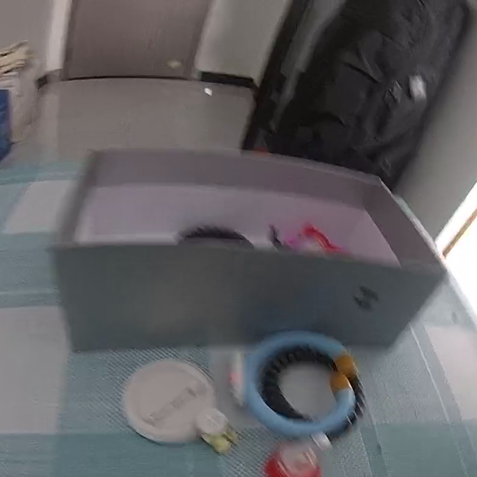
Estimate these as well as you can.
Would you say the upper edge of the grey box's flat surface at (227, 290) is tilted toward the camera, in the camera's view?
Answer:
yes
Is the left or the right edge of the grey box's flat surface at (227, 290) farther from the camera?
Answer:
right
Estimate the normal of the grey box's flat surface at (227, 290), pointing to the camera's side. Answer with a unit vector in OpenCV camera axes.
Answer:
x=0.14, y=0.59, z=-0.80
